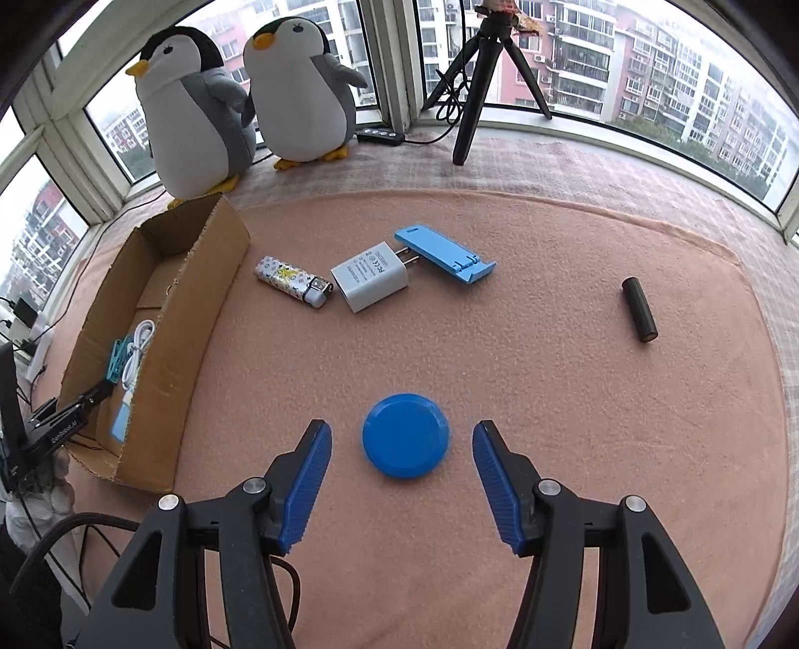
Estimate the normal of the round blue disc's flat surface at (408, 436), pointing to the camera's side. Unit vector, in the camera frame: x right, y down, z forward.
[-0.11, -0.48, -0.87]
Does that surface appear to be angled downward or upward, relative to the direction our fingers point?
Up.
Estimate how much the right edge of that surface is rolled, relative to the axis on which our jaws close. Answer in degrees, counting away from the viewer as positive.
-6
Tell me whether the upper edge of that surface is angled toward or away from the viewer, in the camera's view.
Away.
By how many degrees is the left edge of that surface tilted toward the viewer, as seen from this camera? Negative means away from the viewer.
-5
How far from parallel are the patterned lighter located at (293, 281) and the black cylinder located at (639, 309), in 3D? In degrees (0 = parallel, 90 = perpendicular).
60°.
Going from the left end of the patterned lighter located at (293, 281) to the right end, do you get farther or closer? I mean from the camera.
Closer.
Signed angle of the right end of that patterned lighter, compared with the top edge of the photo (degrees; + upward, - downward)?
-26
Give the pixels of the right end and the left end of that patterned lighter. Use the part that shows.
(328, 298) and (258, 263)
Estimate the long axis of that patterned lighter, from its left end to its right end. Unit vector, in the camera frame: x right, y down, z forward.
[0.84, 0.42, -0.34]
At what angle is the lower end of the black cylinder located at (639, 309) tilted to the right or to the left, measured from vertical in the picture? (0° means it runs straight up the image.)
Right by 19°.
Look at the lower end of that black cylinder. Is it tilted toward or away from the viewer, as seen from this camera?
Toward.
